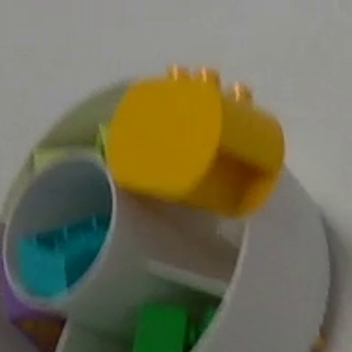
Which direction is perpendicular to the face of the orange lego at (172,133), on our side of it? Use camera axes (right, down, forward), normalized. [-0.70, -0.32, -0.64]
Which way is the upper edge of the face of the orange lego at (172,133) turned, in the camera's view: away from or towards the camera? Away
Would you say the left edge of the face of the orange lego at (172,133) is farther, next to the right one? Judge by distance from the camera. Yes
